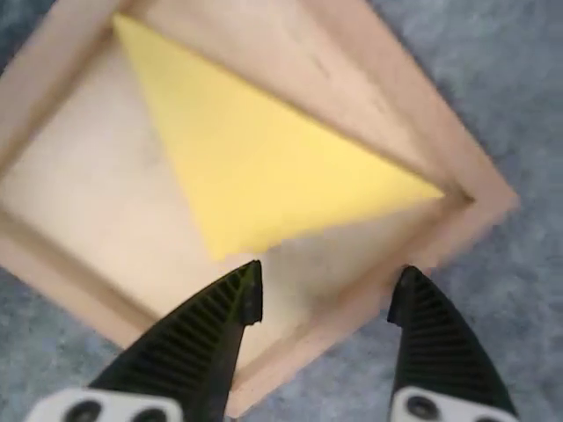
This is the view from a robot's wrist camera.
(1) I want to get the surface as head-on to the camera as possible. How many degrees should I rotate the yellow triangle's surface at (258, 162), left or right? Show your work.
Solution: Normal (right, down, forward): [0.05, 0.50, -0.86]
Result: 0°
